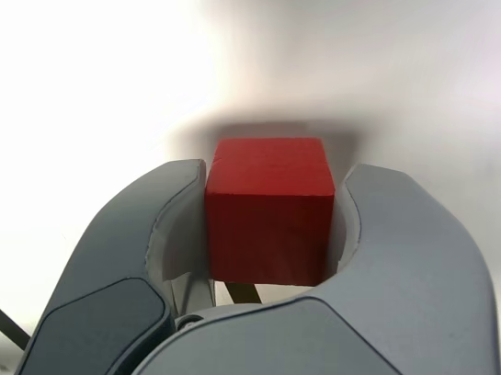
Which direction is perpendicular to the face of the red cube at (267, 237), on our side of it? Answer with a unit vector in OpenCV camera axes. x=-0.06, y=0.41, z=-0.91
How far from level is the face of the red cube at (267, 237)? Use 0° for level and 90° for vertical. 12°
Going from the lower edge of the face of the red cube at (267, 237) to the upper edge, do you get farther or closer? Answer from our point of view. closer
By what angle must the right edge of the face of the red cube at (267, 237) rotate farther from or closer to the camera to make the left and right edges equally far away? turn it 1° farther from the camera
